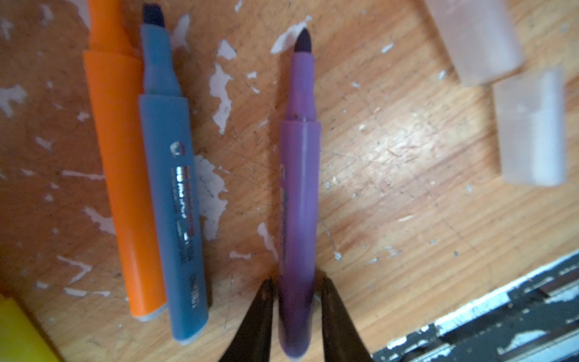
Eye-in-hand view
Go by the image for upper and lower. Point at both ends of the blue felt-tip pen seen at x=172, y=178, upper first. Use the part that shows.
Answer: x=149, y=3 and x=194, y=341
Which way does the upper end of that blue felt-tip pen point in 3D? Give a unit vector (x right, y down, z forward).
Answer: x=-0.01, y=-0.97, z=-0.26
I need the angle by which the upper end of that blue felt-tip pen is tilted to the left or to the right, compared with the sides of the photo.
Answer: 8 deg left
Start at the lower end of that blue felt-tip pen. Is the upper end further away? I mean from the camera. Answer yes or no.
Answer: no
